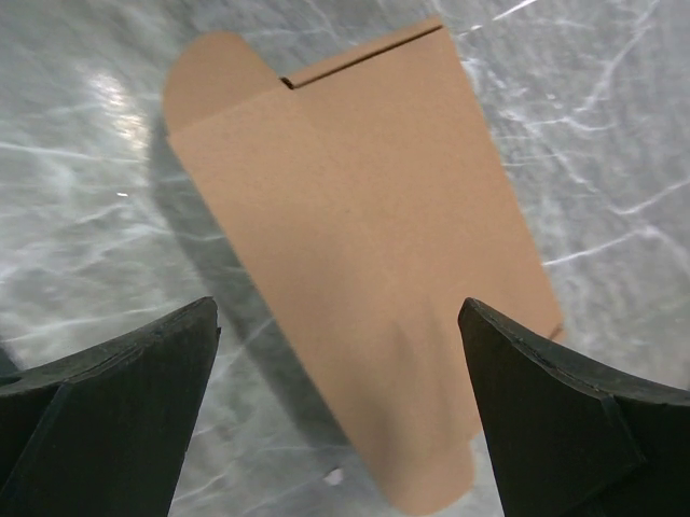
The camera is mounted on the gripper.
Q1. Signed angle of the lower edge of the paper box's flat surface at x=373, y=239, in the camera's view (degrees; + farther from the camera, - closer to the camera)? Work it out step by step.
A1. Normal (right, down, forward): x=0.46, y=0.00, z=-0.89
Result: -3

